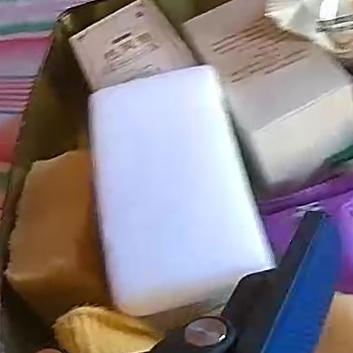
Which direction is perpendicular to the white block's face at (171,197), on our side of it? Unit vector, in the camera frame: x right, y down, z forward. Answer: [-0.15, -0.54, -0.83]
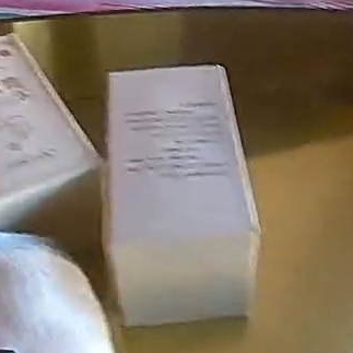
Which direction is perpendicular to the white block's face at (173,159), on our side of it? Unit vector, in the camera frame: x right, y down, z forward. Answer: [0.03, -0.69, -0.73]
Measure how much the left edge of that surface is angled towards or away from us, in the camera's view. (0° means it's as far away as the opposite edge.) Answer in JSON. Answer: {"direction": "towards", "degrees": 2}
